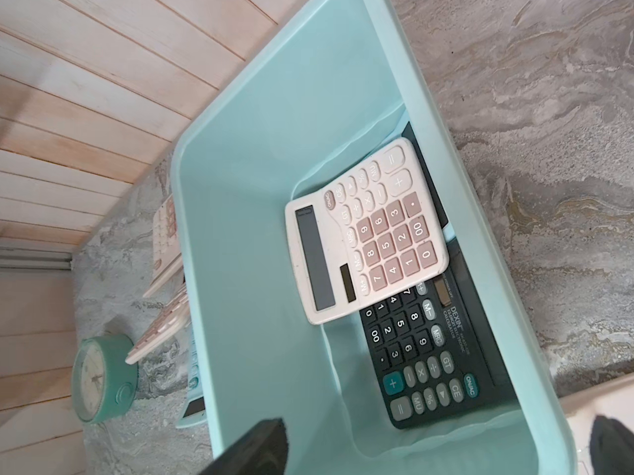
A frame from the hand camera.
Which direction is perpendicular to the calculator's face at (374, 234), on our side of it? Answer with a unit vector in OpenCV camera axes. x=-0.70, y=-0.10, z=-0.70
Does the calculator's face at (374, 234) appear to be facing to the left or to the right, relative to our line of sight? to the left
